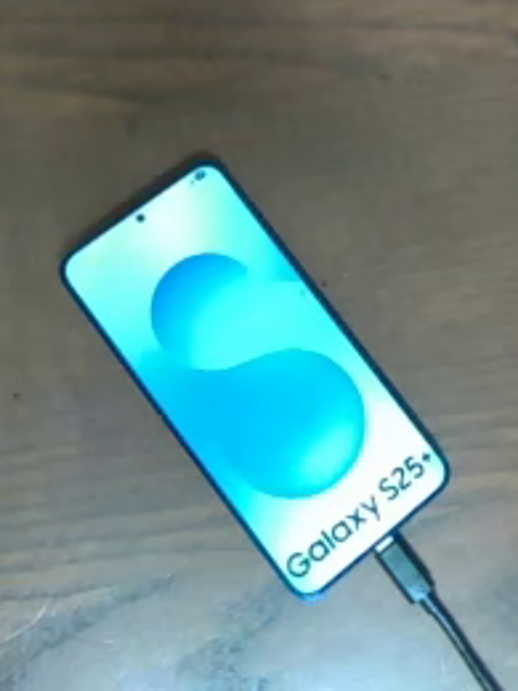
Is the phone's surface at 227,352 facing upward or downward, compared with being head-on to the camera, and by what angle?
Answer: up by 1 deg
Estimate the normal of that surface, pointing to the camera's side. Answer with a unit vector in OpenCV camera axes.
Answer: [0.02, -0.03, -1.00]
